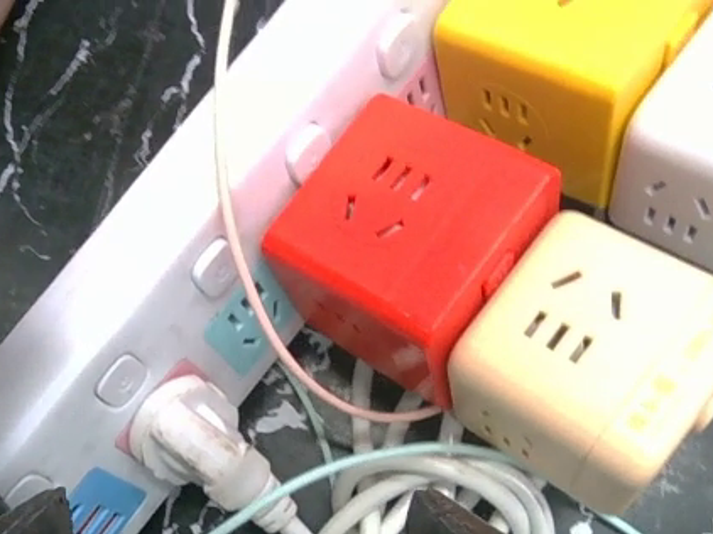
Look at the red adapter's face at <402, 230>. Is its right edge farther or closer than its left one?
Closer
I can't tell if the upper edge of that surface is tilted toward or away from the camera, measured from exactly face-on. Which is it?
Away
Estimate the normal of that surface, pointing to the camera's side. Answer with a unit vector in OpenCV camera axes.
(-0.19, -0.46, -0.87)
